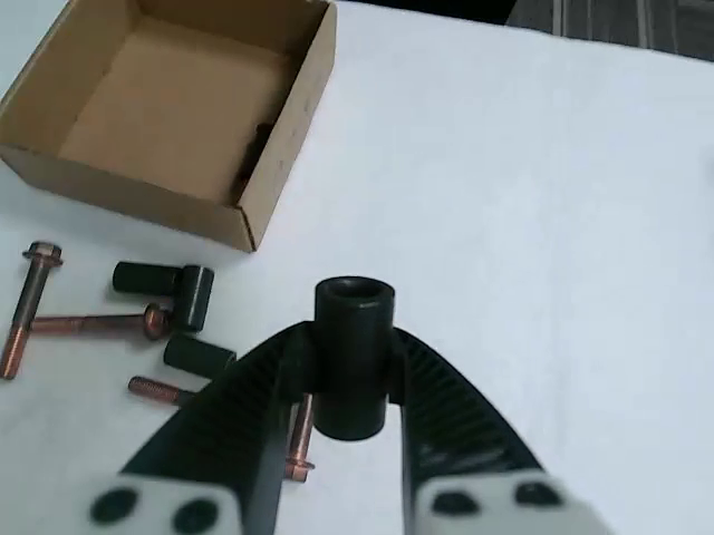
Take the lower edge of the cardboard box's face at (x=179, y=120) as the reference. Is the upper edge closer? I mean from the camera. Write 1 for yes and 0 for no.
0

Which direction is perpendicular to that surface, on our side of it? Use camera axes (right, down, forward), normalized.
[0.04, -0.39, -0.92]

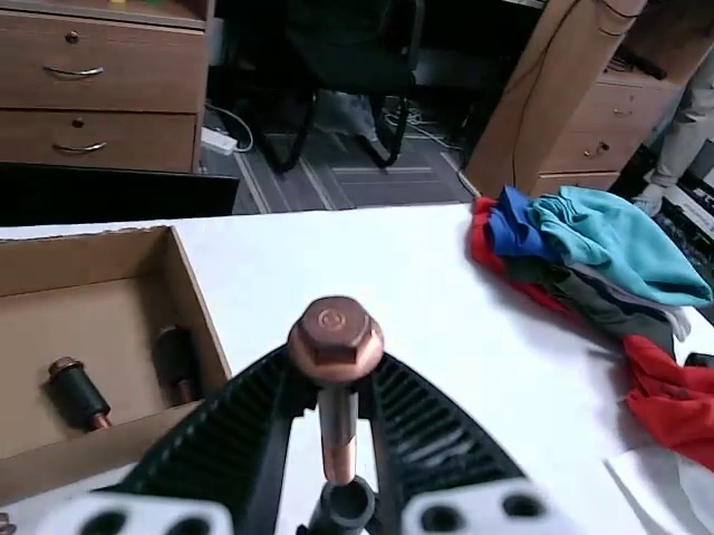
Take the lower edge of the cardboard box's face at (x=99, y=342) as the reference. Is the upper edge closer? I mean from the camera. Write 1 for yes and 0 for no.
0

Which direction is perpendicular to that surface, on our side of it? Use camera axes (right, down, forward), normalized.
[0.27, -0.70, -0.66]

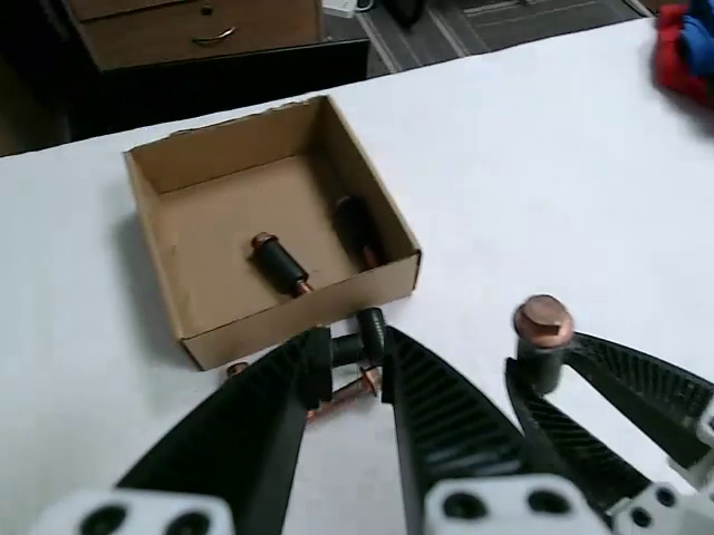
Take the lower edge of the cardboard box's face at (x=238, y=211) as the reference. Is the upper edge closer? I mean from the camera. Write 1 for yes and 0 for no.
0

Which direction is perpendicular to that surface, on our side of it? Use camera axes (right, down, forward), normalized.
[0.01, -0.52, -0.85]

